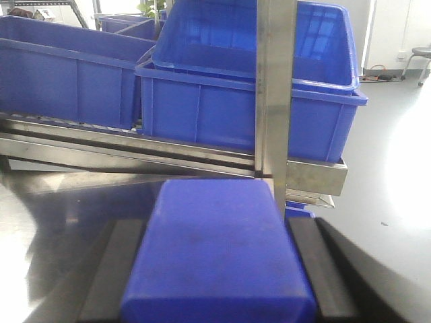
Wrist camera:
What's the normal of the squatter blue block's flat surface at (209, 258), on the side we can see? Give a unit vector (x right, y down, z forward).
(-0.05, -0.90, -0.44)

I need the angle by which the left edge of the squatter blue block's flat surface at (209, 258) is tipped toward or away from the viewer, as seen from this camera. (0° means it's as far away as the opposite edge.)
5 degrees away

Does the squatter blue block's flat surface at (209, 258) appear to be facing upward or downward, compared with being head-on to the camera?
Up

